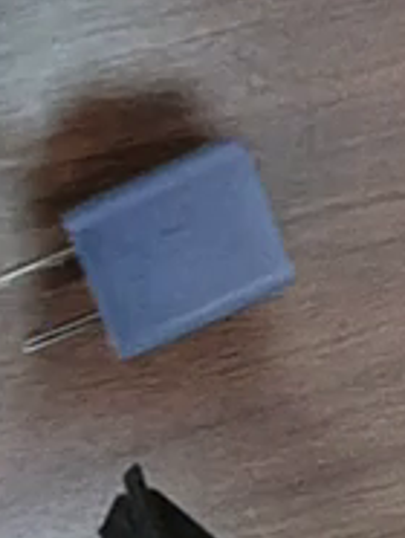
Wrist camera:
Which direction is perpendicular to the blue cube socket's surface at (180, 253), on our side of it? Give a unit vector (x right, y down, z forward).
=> (0.08, 0.13, -0.99)
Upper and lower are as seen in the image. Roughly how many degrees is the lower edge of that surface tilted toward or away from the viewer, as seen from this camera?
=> 7° away from the viewer
